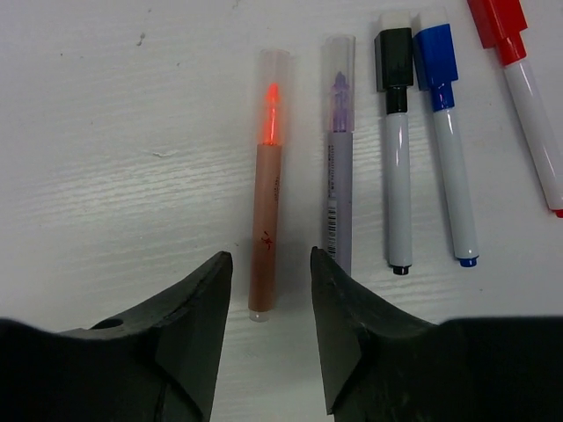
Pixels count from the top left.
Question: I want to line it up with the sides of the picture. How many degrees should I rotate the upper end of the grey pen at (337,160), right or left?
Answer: 0°

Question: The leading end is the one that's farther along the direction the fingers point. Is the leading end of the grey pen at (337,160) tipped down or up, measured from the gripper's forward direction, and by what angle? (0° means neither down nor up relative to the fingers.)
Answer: 45° up

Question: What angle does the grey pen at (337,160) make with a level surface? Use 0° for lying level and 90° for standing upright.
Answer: 3°

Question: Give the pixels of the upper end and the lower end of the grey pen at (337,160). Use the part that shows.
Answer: (338,35) and (336,274)

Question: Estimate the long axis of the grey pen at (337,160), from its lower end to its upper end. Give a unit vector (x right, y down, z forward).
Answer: (0.00, -1.00, -0.07)

